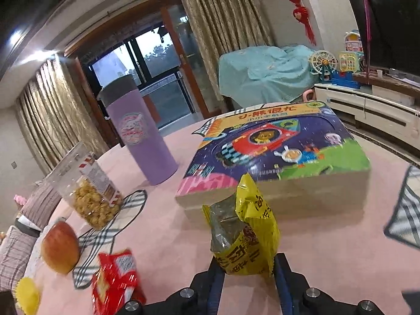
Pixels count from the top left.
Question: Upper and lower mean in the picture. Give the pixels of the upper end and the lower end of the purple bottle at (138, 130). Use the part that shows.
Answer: (113, 80) and (167, 179)

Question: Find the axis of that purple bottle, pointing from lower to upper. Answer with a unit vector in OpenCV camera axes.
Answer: (-0.40, -0.83, -0.38)

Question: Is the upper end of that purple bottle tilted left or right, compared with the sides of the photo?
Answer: left

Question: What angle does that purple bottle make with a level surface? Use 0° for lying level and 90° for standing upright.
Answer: 88°

